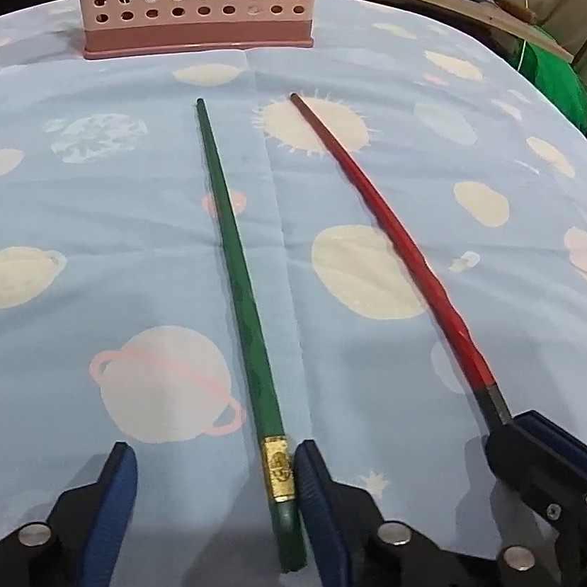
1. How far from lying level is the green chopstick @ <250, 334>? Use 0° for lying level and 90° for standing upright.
1 deg.
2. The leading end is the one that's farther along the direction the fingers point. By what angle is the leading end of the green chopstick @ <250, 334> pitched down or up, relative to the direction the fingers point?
43 deg up.
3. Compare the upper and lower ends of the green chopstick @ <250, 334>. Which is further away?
Upper.
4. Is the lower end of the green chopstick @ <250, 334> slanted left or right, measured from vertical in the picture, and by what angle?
12 deg right.
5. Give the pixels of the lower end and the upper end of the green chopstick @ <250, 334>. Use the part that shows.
<295, 571> and <198, 99>
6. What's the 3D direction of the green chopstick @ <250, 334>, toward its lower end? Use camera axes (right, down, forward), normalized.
(0.23, 0.79, -0.57)
